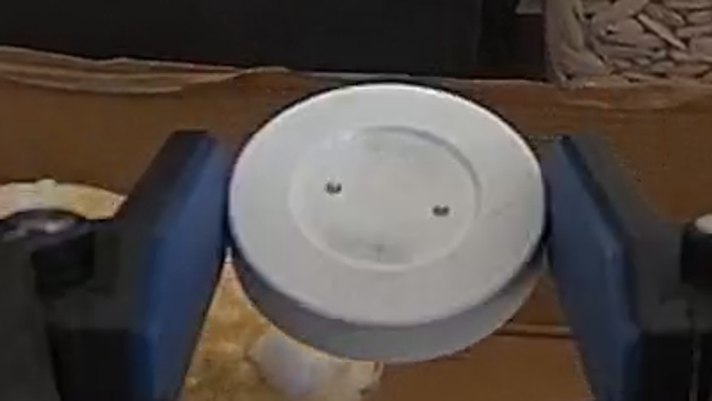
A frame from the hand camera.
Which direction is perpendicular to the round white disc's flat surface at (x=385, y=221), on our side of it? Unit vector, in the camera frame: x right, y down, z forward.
(-0.10, -0.62, -0.78)
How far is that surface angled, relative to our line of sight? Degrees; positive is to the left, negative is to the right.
6
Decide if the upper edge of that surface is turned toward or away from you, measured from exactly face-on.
away from me
